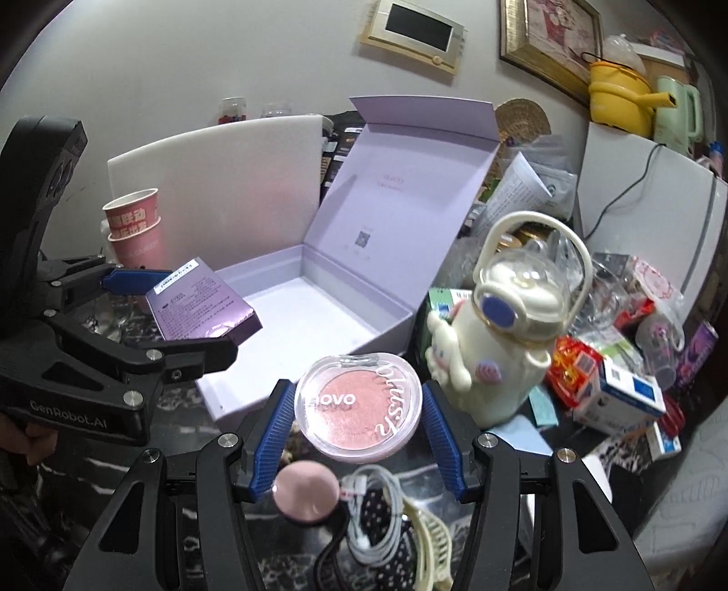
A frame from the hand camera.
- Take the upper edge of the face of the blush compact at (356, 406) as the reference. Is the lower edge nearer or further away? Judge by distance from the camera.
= Nearer
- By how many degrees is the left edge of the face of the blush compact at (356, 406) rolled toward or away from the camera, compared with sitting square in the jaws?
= 8 deg away
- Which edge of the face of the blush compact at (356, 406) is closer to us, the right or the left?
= Right
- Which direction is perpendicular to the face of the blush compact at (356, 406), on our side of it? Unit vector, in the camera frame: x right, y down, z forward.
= x=-0.13, y=-0.71, z=-0.69
